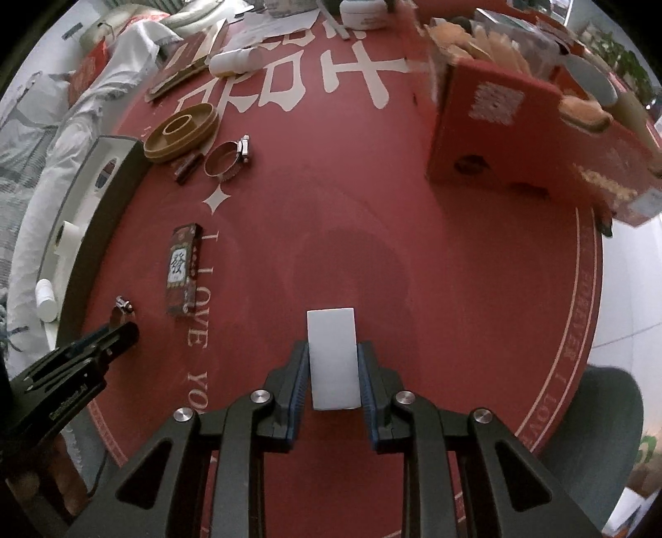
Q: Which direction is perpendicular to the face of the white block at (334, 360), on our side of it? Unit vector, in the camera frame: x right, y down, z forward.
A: [-0.02, -0.31, -0.95]
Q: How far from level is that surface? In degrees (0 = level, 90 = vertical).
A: 9°
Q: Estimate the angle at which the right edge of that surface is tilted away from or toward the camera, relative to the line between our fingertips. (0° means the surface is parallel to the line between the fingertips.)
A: toward by 1°
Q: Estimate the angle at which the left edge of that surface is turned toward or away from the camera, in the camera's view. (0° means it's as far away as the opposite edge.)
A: 0°
